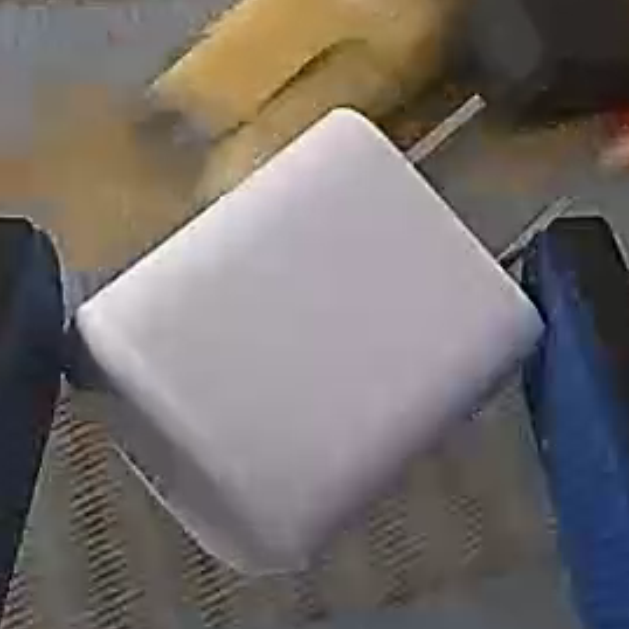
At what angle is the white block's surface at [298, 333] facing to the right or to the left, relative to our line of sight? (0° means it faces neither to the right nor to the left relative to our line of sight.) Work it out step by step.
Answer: Normal (right, down, forward): [0.12, -0.25, -0.96]
Result: 6° to the right
